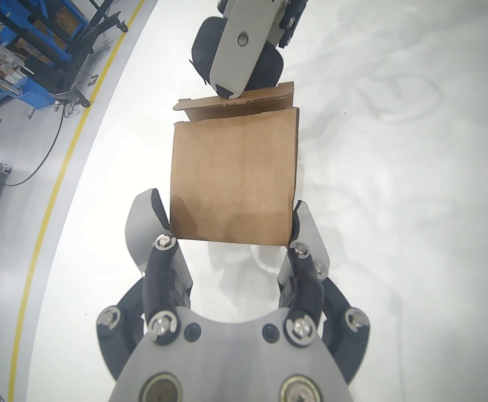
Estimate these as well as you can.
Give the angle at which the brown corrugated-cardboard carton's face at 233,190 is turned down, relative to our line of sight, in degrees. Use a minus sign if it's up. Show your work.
Normal (right, down, forward): x=-0.20, y=-0.25, z=-0.95
Result: -18

